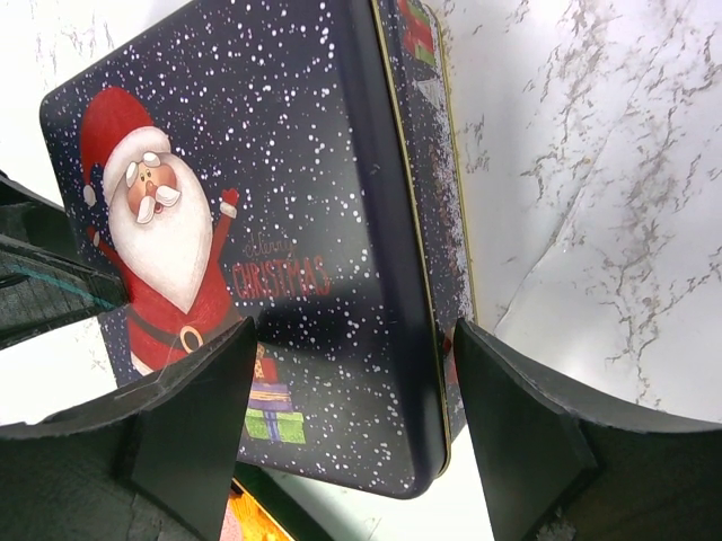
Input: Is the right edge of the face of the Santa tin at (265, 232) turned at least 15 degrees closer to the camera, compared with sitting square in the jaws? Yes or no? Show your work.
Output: Normal (right, down, forward): (-0.51, 0.22, -0.83)
Line between the fingertips: (1.00, -0.01, 0.01)
Result: Yes.
